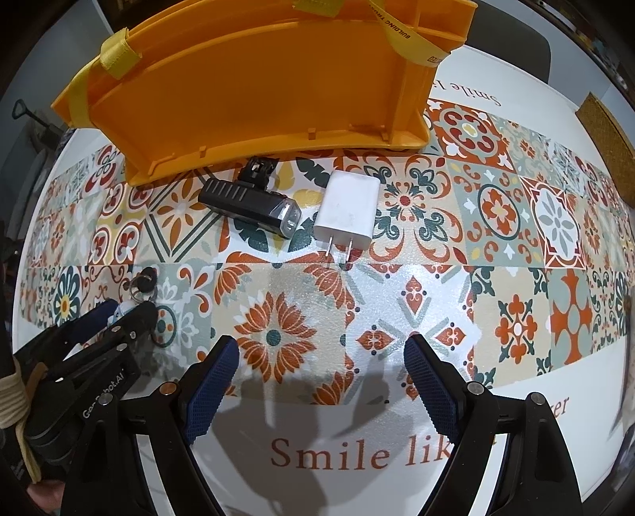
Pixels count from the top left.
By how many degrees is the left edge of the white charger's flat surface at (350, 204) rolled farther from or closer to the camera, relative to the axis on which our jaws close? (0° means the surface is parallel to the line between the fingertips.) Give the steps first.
Normal (right, down, forward): [-0.06, -0.34, -0.94]
Line between the fingertips: [1.00, 0.00, -0.01]
Result: Farther by 3°
